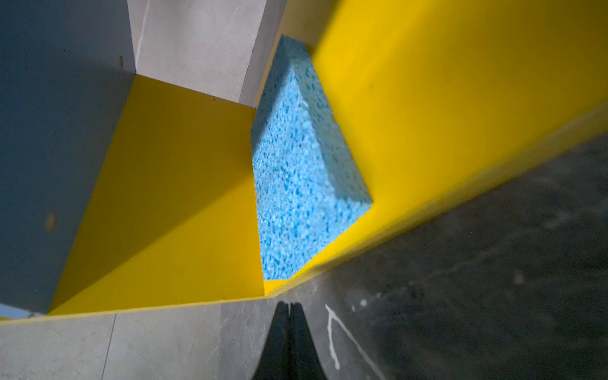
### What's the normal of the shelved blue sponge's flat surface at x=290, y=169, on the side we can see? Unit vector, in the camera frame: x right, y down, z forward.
[-0.86, -0.10, -0.49]

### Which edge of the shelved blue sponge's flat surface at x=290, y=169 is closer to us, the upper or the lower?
Lower

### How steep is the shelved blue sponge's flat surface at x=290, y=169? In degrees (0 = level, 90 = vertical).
1 degree

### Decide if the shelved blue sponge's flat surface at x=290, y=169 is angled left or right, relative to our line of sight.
Left

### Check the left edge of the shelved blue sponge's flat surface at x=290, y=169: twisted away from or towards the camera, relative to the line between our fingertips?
Away

